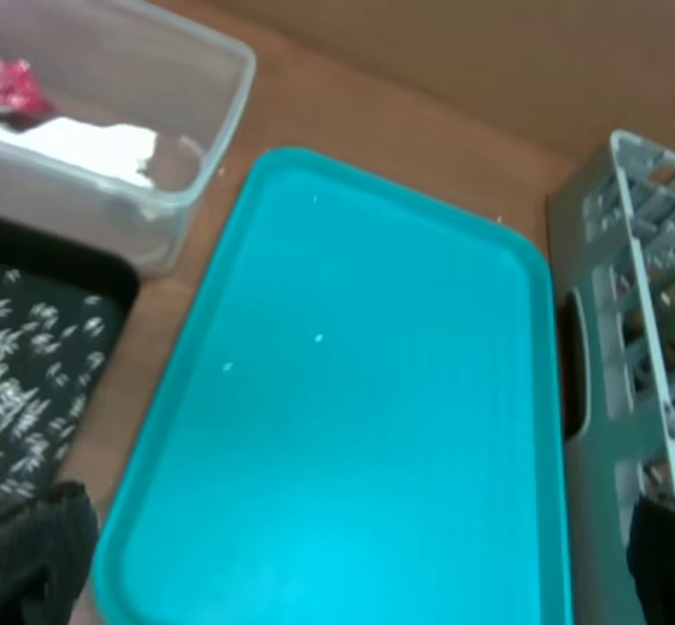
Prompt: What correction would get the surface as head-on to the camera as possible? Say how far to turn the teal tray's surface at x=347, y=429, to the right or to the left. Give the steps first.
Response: Normal (right, down, forward): x=0.30, y=-0.53, z=-0.79
Result: Turn it 20° left.

